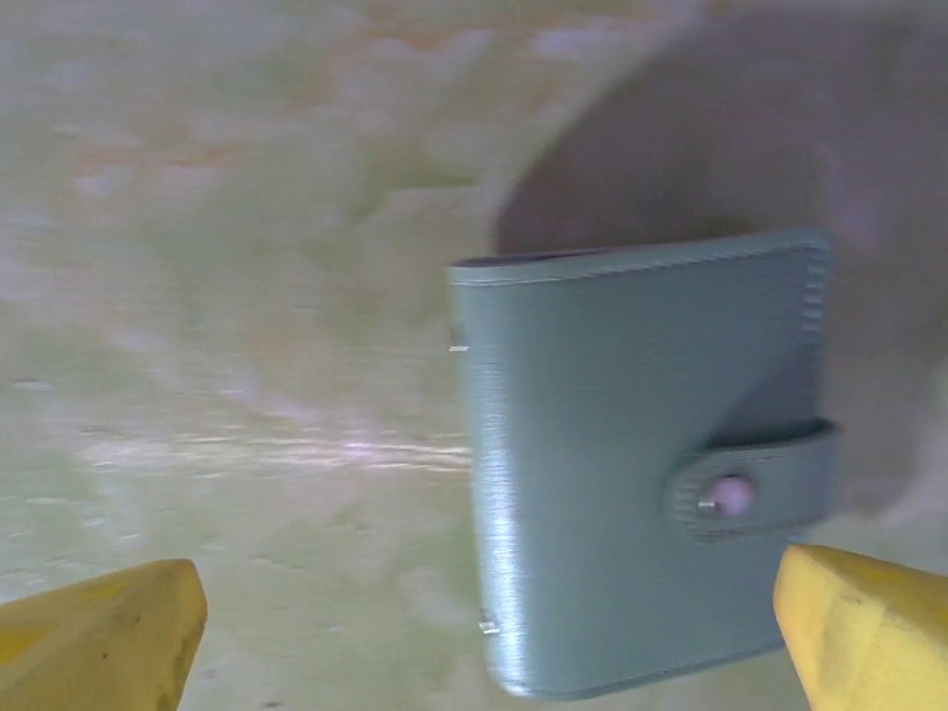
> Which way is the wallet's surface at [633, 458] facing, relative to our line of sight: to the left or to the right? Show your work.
Normal (right, down, forward): [0.08, 0.30, -0.95]
Result: Right
